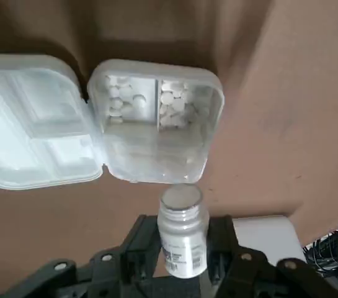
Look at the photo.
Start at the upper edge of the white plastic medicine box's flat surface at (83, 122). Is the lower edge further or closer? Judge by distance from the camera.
Further

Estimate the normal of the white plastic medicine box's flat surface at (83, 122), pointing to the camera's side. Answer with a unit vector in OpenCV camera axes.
(0.06, 0.81, -0.58)

